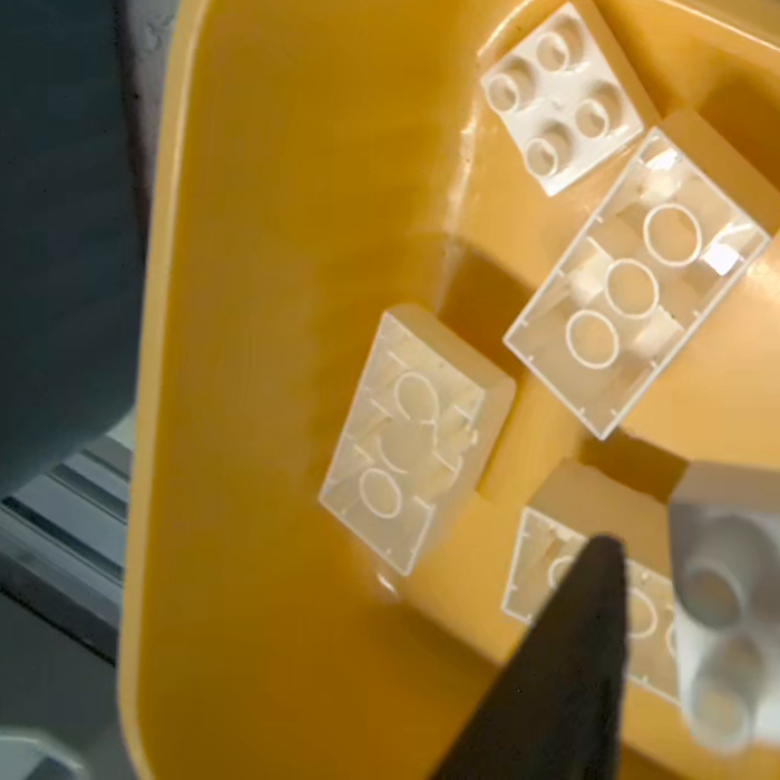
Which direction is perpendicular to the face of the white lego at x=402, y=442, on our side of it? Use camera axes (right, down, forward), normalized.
(-0.53, 0.48, -0.70)
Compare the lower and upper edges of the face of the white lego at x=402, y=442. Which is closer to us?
the upper edge
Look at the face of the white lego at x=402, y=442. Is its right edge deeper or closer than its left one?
closer
